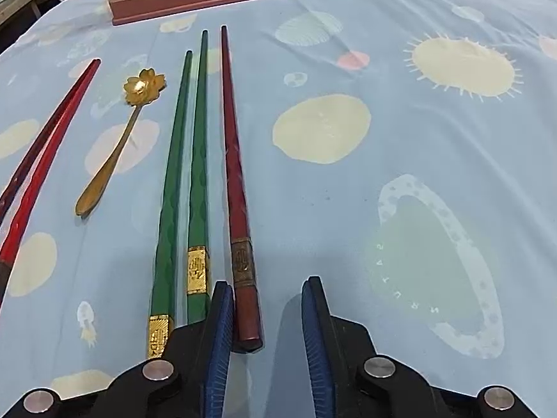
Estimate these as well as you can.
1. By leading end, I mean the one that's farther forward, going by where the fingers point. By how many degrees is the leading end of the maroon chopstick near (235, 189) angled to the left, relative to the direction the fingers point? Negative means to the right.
8
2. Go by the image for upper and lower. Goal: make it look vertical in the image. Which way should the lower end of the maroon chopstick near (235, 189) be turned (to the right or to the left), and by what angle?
Turn it 5° left.
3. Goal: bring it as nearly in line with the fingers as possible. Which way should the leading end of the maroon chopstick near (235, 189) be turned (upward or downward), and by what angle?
Turn it 31° down.
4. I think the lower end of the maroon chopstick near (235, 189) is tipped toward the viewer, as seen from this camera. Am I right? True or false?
True.
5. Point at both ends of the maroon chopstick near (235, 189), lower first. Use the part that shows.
(251, 352) and (223, 25)
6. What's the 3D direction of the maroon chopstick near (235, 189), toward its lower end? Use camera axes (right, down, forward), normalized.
[0.13, 0.74, -0.66]
